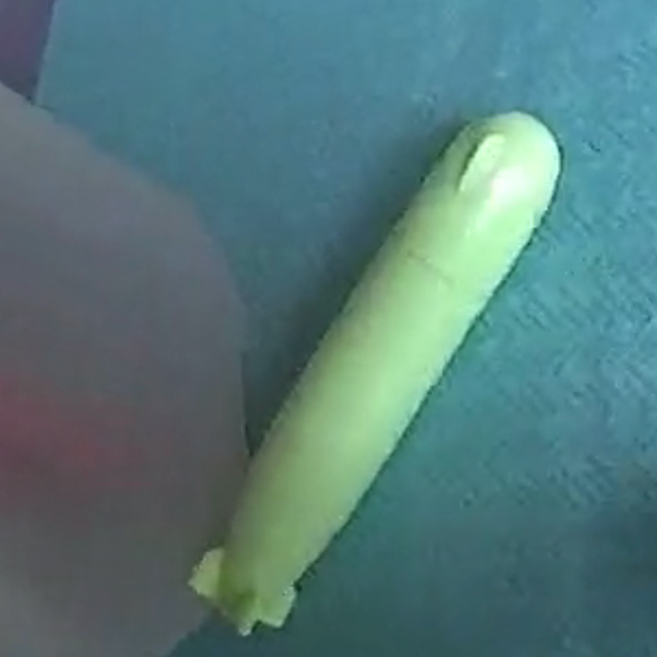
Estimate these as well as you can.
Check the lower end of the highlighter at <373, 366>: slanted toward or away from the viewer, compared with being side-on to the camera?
away
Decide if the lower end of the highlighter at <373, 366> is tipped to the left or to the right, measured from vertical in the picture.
left
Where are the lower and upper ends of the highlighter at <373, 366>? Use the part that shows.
<222, 617> and <539, 122>
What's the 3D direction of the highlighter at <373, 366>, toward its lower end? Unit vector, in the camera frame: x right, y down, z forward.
(-0.55, 0.81, 0.21)
